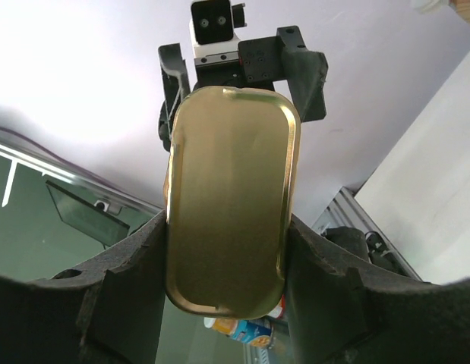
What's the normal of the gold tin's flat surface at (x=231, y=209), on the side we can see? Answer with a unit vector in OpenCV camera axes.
(0.01, 0.04, -1.00)
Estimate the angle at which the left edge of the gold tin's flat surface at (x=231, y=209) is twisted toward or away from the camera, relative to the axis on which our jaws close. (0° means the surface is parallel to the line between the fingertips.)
away from the camera by 1 degree
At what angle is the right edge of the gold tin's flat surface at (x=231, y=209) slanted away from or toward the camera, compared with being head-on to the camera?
0 degrees
